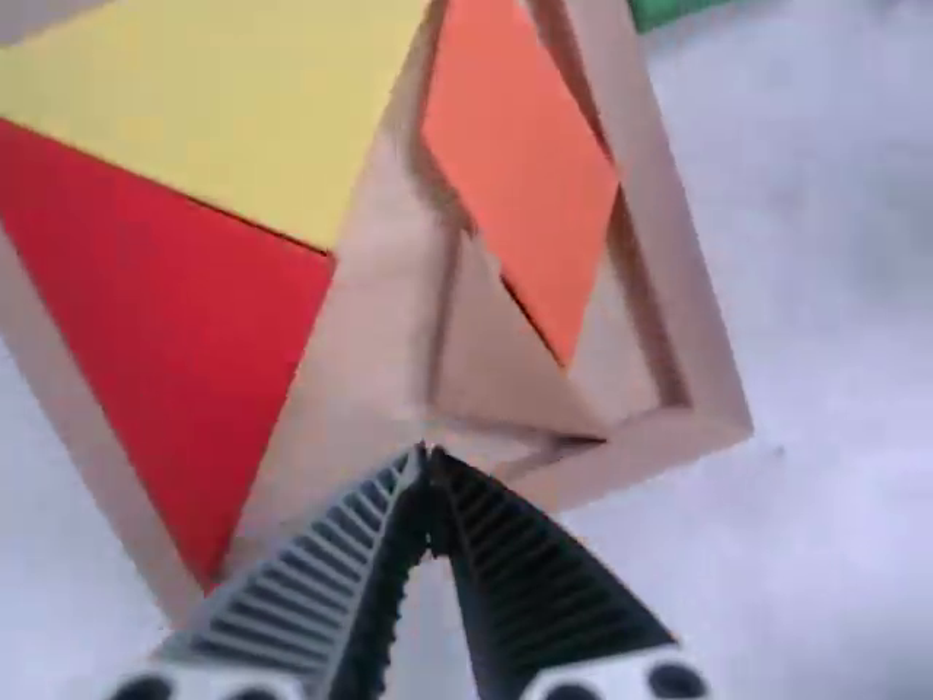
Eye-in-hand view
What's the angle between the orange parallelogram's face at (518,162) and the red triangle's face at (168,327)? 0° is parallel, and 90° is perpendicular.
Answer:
4 degrees
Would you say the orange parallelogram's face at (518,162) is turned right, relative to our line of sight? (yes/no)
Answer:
yes
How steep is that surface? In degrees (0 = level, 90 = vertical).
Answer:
2 degrees
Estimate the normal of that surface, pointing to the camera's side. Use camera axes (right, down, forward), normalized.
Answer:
[0.09, 0.28, -0.96]
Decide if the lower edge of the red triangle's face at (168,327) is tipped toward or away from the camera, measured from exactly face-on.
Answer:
away
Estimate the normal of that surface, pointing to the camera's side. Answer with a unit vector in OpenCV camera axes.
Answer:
[0.03, 0.32, -0.95]
